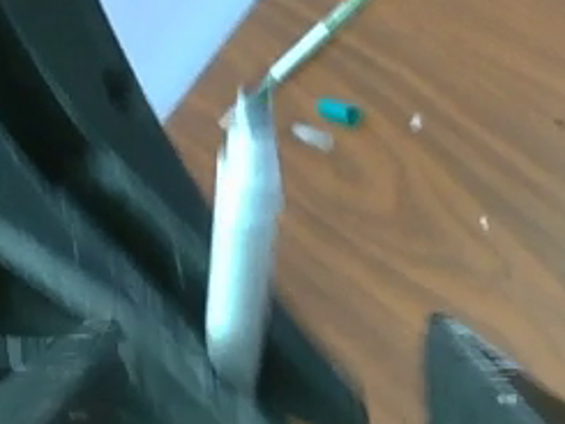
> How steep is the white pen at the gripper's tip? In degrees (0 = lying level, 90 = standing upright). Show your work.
Ends: upper x=251, y=93; lower x=235, y=392
Axis, lower to upper (right, down, forward): [0.07, -0.84, -0.54]
Up: [-0.65, -0.41, -0.64]
Result: 40°
